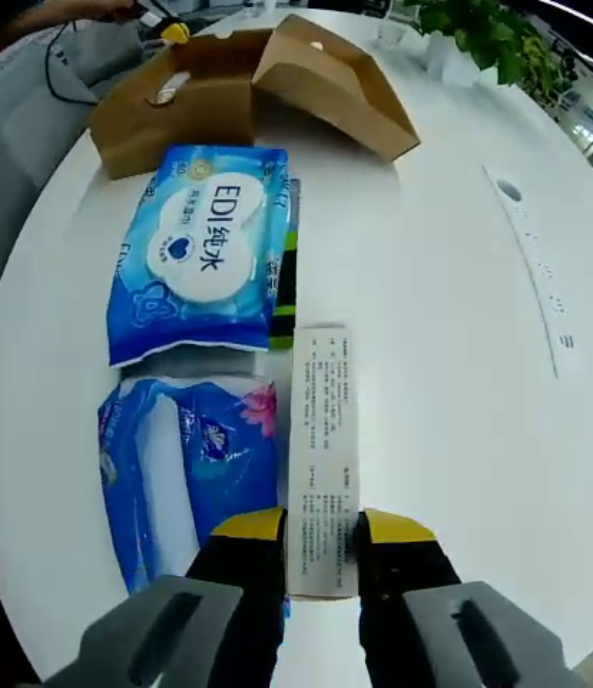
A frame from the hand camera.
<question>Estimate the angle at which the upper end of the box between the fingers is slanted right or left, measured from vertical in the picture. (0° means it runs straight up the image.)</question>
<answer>1° right</answer>
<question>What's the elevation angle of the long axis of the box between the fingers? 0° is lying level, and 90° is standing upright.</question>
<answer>9°</answer>
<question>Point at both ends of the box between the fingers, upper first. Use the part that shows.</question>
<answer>x=324, y=327 and x=319, y=598</answer>
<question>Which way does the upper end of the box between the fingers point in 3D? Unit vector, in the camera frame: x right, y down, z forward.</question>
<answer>[0.06, -0.88, 0.47]</answer>
